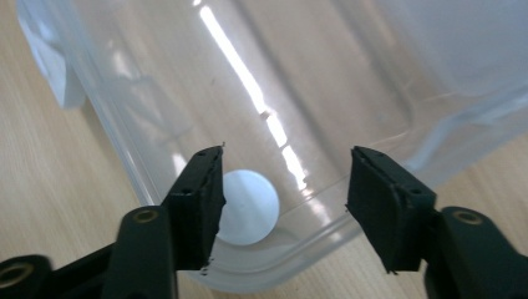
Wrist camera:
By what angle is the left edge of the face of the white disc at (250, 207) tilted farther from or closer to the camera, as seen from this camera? Closer by 2 degrees.
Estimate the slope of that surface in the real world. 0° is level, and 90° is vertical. 5 degrees.
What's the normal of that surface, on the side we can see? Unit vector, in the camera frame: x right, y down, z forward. [0.09, -0.07, -0.99]
